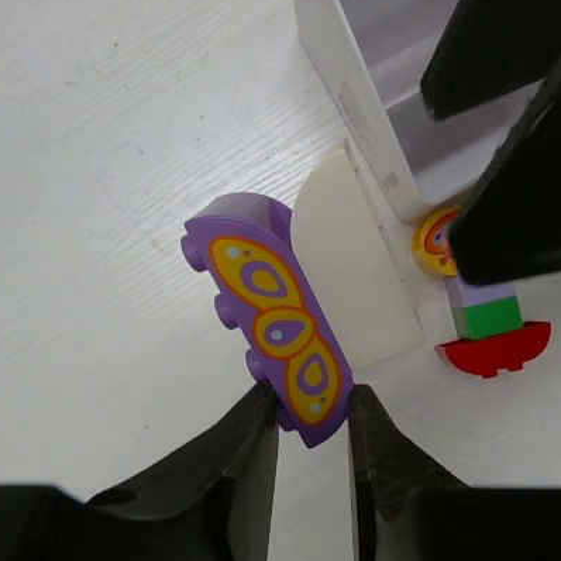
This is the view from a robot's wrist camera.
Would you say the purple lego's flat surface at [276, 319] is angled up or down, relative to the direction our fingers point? Up.
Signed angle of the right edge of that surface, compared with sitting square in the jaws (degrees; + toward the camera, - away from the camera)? 1
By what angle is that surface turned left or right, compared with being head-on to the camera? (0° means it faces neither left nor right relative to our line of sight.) 7 degrees left.
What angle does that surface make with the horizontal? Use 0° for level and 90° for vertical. 21 degrees.
